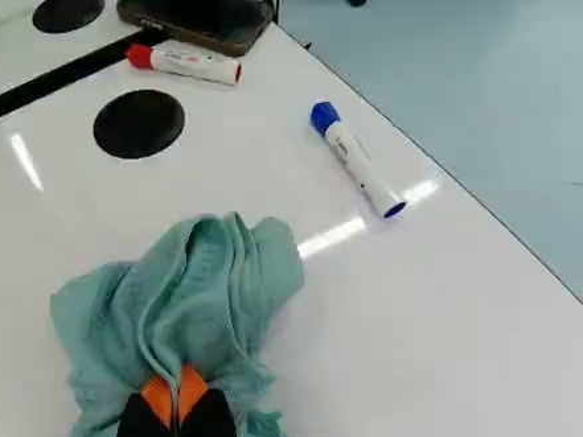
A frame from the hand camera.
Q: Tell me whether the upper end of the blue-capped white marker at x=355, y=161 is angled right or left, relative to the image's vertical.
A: left
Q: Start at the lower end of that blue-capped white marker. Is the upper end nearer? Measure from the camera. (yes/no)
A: no
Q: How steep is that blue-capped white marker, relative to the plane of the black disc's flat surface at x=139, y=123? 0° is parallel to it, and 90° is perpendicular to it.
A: 1 deg
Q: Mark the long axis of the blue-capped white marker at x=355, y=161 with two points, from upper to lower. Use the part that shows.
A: x=315, y=105 and x=394, y=215
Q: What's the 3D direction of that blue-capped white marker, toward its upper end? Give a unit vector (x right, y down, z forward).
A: (-0.46, -0.76, 0.45)
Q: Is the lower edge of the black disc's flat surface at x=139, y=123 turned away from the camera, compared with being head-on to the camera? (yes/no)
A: no
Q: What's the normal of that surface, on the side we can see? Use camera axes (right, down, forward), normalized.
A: (0.20, -0.60, -0.77)
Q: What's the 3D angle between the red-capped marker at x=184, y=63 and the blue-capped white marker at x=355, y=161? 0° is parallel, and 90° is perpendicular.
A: 48 deg
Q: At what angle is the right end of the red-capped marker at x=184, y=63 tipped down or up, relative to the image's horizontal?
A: 10 deg down
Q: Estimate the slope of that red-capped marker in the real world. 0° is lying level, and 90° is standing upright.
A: 0 deg
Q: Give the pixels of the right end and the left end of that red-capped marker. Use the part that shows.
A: x=241, y=73 and x=126, y=53
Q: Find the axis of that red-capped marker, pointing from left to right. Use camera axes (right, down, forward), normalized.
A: (0.95, 0.31, 0.01)
